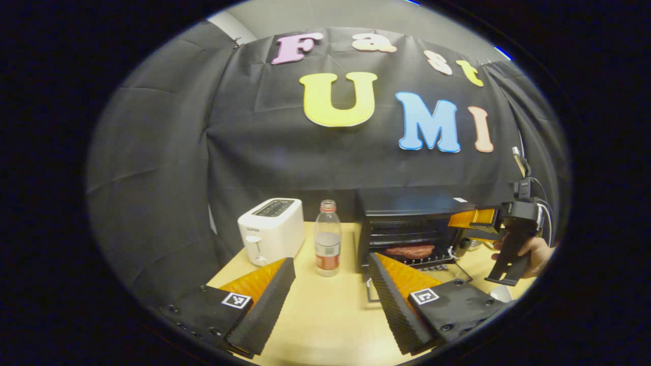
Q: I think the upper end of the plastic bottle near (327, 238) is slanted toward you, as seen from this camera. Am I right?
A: yes
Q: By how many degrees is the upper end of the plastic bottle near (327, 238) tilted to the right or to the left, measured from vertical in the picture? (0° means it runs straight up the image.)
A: to the right by 1 degree
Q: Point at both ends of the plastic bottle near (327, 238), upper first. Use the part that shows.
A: (327, 200) and (326, 276)
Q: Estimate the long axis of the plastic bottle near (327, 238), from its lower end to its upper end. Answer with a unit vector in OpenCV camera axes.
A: [0.01, -0.99, -0.10]
